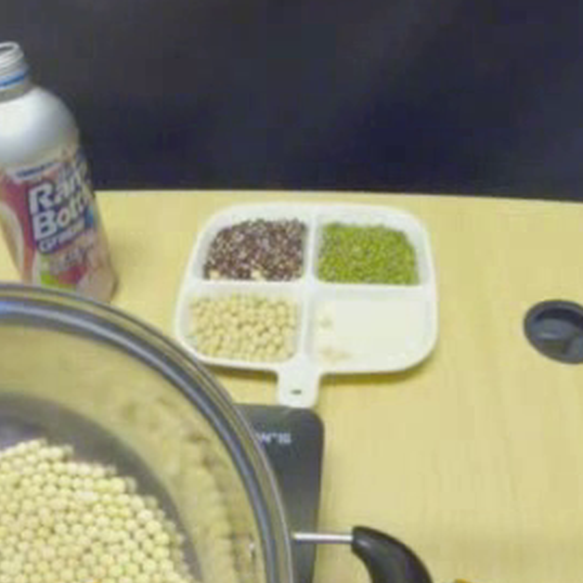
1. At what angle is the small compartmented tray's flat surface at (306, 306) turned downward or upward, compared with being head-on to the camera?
up by 46 deg
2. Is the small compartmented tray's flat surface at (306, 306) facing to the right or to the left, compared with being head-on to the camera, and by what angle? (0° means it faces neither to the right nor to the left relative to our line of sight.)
left by 5 deg
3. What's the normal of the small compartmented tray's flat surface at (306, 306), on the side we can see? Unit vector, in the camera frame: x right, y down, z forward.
[-0.08, -0.73, -0.68]
